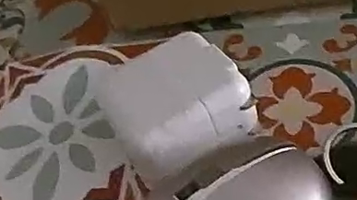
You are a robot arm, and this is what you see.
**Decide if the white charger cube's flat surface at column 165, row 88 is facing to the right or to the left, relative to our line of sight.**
Left

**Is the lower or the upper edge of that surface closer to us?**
Lower

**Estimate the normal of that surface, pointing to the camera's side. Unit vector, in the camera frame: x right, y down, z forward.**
(-0.28, -0.67, -0.69)

